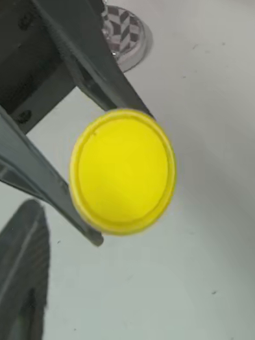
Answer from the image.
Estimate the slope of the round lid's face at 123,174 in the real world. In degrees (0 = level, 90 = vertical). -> 43 degrees
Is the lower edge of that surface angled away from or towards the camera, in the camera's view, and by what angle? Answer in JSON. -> {"direction": "away", "degrees": 3}
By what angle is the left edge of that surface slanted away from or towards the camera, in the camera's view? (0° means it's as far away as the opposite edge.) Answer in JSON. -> {"direction": "towards", "degrees": 6}
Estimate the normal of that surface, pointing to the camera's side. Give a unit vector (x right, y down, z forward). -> x=0.11, y=0.05, z=-0.99
